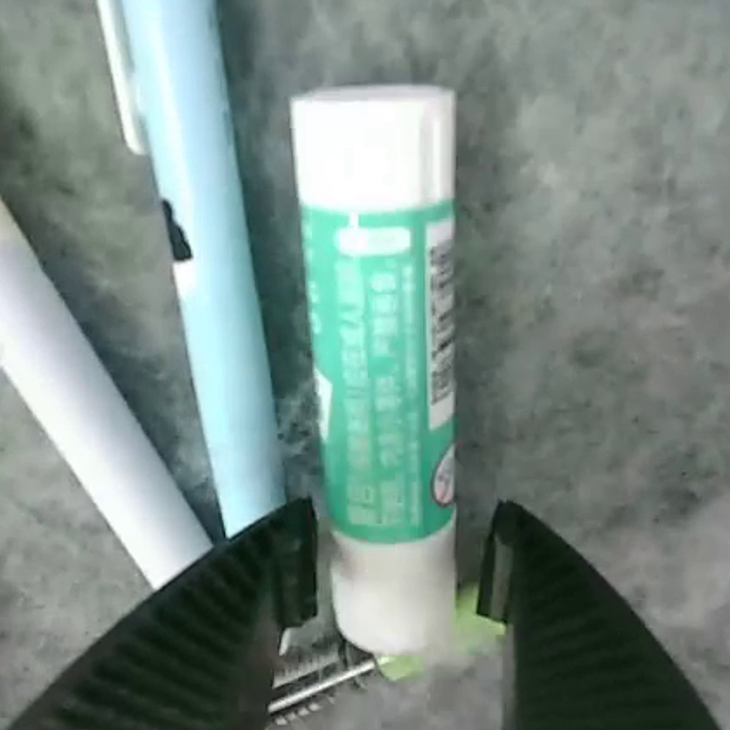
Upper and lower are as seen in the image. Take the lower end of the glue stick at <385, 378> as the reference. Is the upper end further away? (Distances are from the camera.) No
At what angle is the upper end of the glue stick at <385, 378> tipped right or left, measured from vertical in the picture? Left by 2 degrees
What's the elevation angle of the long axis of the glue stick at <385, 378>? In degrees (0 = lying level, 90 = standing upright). 1 degree
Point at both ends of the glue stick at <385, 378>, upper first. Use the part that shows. <373, 86> and <396, 661>
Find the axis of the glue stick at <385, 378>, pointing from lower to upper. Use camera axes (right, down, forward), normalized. (-0.05, -0.90, -0.43)
